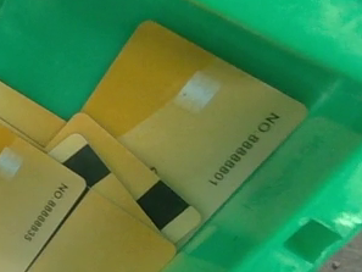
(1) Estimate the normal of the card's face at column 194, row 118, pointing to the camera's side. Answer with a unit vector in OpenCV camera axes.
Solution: (0.01, 0.09, -1.00)
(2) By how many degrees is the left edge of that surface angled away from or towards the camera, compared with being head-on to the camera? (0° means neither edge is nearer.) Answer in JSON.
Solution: {"direction": "towards", "degrees": 1}
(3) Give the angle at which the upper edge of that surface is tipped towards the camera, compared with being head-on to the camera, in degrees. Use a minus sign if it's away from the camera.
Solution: 4
